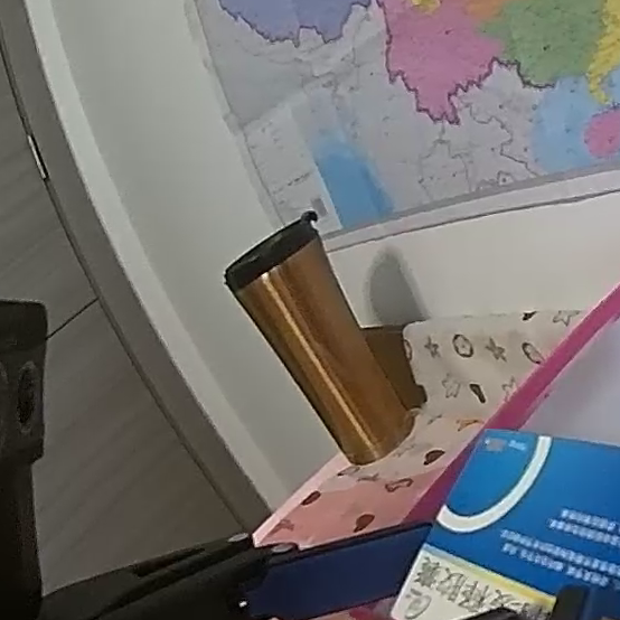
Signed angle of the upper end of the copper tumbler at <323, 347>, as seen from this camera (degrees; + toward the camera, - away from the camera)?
16
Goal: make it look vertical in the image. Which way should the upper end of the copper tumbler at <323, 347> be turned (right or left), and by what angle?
turn it right by 30 degrees
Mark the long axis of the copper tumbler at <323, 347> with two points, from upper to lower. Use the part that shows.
<265, 239> and <387, 452>
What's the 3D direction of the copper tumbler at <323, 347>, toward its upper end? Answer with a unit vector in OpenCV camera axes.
[-0.50, -0.84, -0.22]
